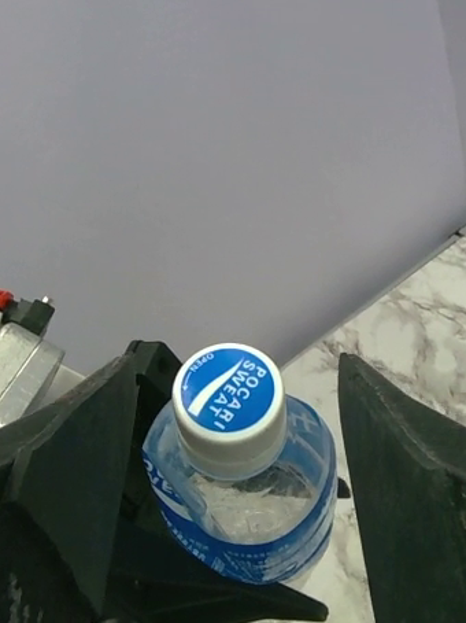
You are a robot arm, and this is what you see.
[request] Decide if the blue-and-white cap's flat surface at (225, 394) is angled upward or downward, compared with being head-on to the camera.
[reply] Upward
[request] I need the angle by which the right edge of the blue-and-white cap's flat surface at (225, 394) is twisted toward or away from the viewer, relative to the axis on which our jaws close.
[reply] Toward the viewer by 1 degree
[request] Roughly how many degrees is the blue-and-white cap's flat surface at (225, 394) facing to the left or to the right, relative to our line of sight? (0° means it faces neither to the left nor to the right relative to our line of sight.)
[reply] To the left by 6 degrees
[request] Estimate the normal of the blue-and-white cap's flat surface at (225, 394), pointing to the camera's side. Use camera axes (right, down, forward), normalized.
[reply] x=-0.08, y=-0.40, z=-0.91
